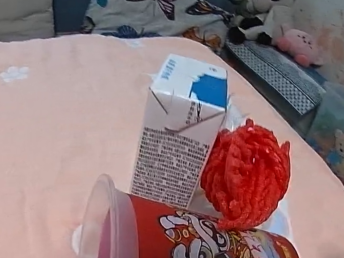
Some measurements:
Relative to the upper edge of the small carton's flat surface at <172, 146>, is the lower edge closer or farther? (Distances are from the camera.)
Farther
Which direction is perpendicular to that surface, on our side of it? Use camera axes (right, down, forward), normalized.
(-0.16, 0.49, -0.86)
